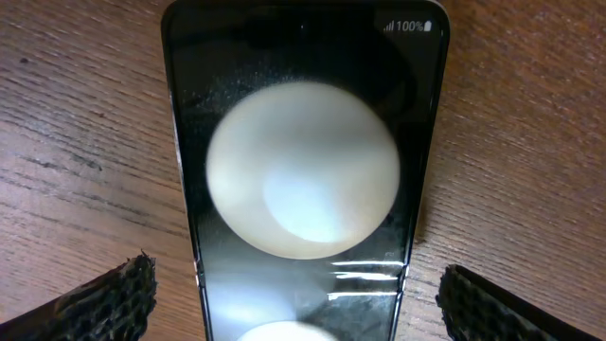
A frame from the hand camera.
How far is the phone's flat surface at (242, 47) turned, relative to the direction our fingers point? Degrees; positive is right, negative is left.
-1
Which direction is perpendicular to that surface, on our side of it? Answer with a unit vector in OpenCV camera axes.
(-0.03, 0.37, -0.93)
